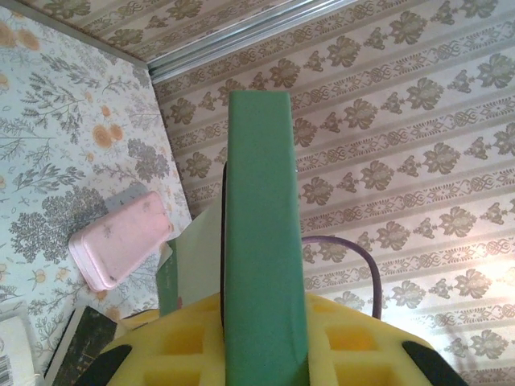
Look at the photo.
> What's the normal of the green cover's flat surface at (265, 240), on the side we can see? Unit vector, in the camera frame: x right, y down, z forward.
x=0.05, y=-0.40, z=-0.91
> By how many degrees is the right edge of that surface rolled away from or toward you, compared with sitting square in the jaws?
4 degrees away
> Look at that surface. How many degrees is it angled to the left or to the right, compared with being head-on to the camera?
4 degrees right
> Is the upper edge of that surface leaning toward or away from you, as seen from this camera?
Away
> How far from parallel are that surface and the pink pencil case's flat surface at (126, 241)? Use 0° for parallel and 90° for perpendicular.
67 degrees
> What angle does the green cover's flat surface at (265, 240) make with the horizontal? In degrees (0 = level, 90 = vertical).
67 degrees
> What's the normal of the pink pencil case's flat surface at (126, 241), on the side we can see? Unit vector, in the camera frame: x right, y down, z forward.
x=0.93, y=-0.26, z=-0.27
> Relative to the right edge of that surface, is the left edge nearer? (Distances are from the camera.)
Yes
